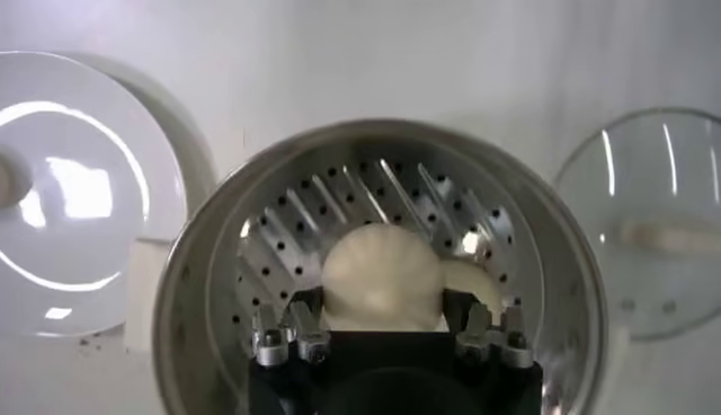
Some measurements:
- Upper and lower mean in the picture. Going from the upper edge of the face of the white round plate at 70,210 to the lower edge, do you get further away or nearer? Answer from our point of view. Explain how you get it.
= Normal (right, down, forward): (-0.01, 0.14, -0.99)
Result: Further away.
